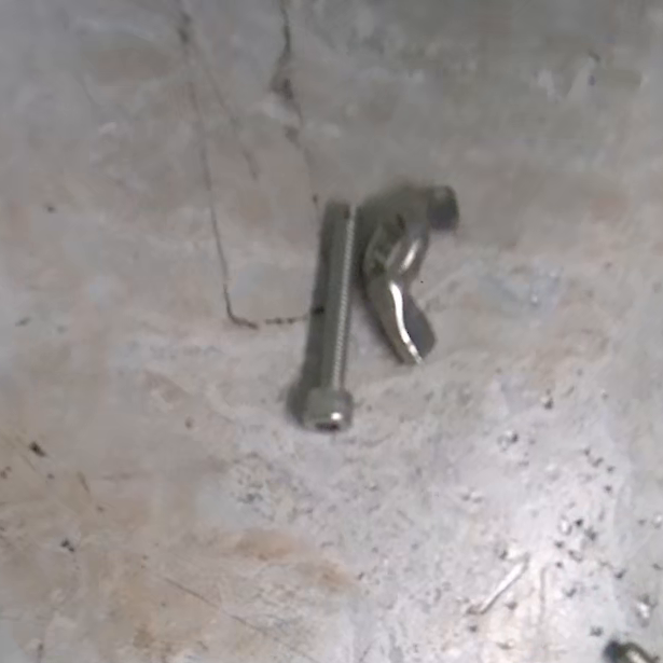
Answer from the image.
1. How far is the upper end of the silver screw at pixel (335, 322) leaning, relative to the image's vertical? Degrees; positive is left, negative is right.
-5
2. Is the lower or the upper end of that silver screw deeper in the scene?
Upper
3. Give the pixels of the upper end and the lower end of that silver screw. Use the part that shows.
(345, 202) and (326, 430)
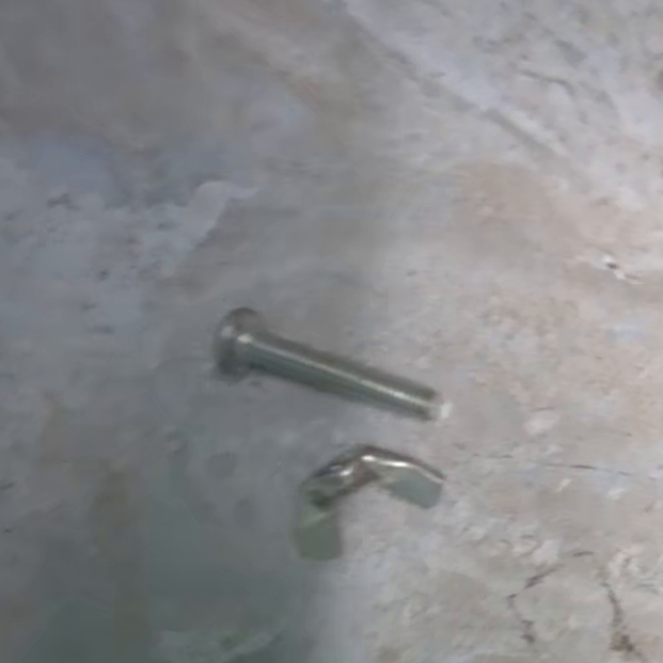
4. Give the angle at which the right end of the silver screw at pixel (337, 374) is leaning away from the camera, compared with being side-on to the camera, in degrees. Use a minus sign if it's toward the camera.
-31
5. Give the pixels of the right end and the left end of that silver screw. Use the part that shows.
(442, 410) and (215, 334)
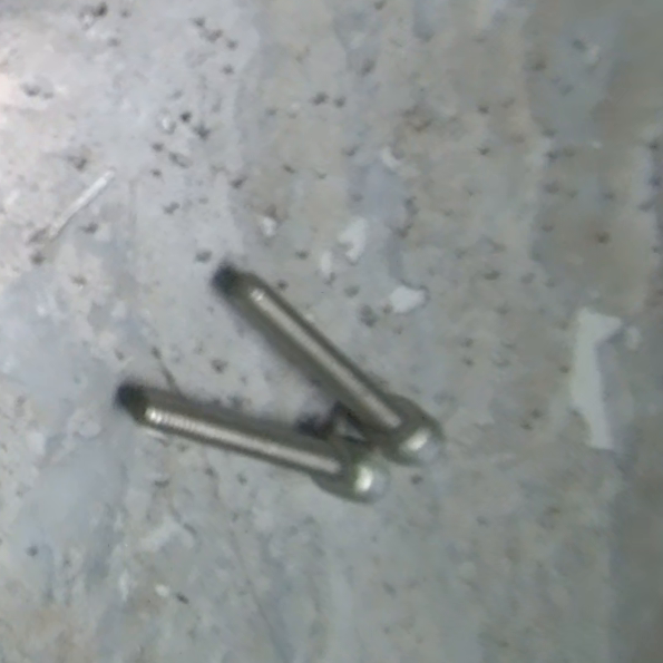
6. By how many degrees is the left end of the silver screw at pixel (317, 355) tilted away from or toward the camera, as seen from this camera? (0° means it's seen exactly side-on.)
Toward by 43 deg
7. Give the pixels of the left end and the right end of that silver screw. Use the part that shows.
(222, 268) and (430, 459)
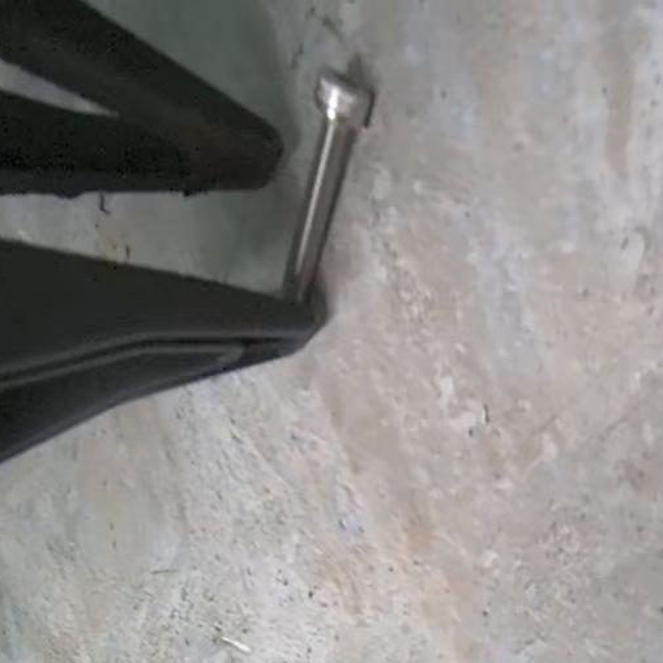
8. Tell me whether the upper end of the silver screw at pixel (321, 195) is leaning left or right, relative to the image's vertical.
Right
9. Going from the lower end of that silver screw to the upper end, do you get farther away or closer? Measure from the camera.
Closer
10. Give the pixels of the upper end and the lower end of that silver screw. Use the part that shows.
(352, 80) and (293, 300)
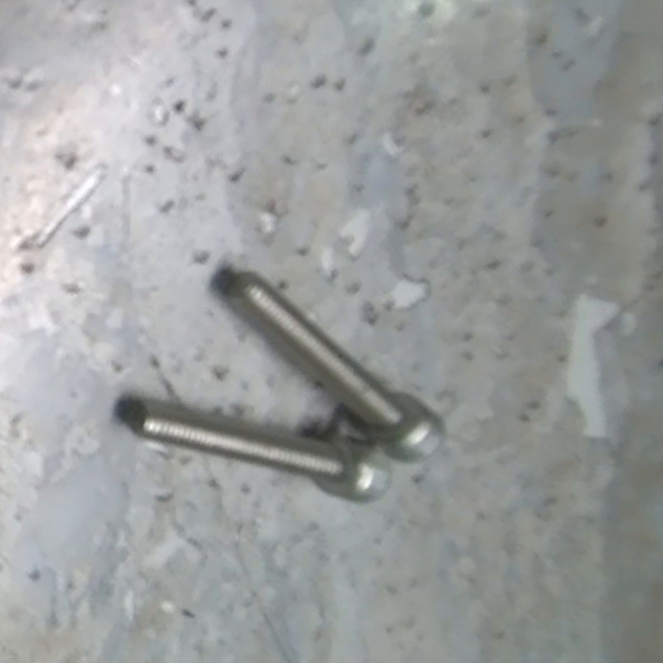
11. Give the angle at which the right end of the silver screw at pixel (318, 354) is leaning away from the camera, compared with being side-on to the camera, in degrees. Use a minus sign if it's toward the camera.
42
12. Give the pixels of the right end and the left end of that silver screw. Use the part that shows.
(432, 453) and (222, 270)
